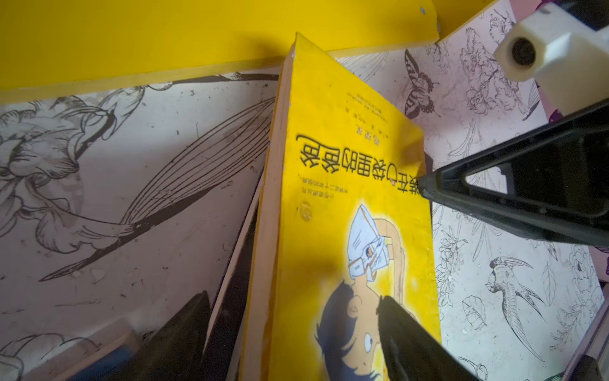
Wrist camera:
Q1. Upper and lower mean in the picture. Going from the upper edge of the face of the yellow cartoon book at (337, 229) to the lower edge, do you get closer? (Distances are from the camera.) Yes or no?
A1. Yes.

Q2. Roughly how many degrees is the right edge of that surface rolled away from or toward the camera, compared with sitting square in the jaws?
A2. Away by 33 degrees.

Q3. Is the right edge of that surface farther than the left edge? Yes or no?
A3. Yes.

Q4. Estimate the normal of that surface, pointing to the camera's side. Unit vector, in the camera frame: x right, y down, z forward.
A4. x=0.59, y=-0.23, z=-0.77

